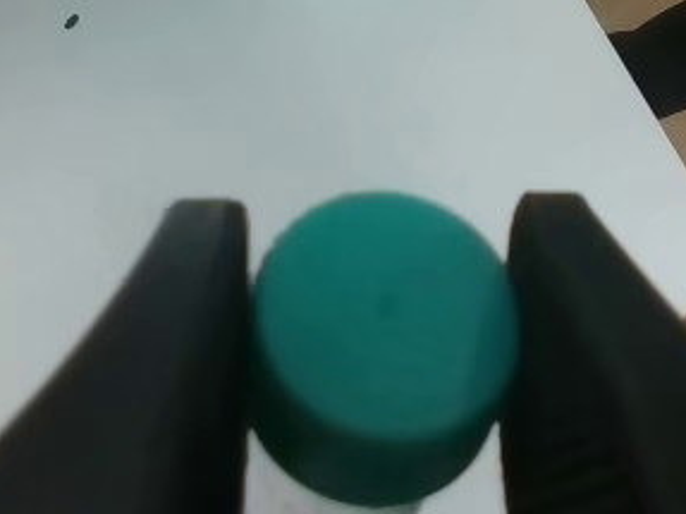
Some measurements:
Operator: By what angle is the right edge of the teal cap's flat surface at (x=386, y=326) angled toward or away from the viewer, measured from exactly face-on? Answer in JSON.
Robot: {"direction": "away", "degrees": 6}
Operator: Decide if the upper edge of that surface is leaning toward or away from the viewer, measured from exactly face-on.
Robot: away
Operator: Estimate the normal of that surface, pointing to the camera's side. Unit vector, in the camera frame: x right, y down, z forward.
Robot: (0.07, -0.59, -0.80)
